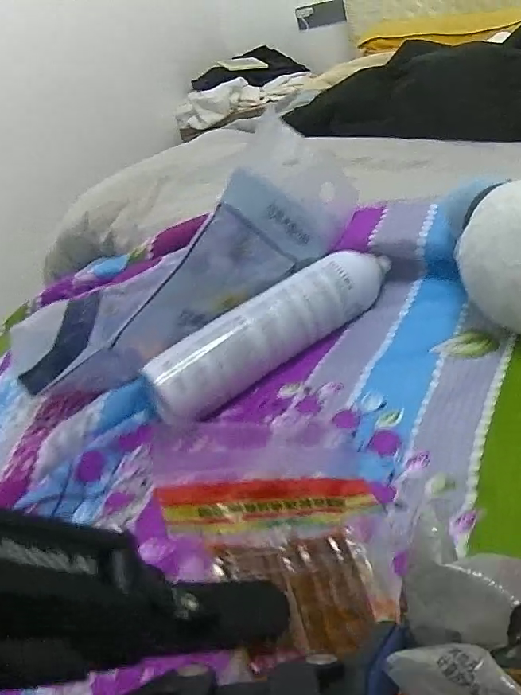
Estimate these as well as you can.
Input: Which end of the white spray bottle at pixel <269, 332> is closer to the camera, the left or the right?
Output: Left.
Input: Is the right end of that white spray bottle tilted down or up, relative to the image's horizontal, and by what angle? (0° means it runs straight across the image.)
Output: 32 degrees up.
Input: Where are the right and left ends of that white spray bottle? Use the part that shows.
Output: <389, 261> and <155, 410>
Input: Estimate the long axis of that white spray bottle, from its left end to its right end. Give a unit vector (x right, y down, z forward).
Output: [0.79, -0.50, 0.36]
